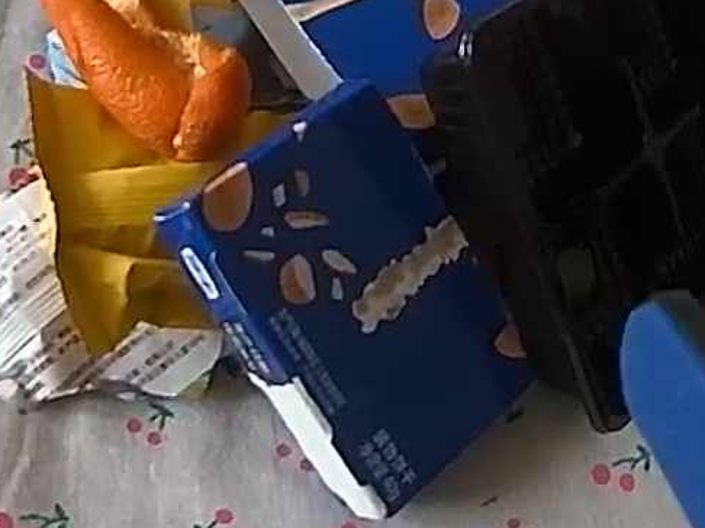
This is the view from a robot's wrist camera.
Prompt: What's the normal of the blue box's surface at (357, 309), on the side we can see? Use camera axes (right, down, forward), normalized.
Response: [0.52, -0.06, -0.85]

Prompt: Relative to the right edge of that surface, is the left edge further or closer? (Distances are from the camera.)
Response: Closer

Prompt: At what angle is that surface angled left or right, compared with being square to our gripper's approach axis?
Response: Right by 27 degrees

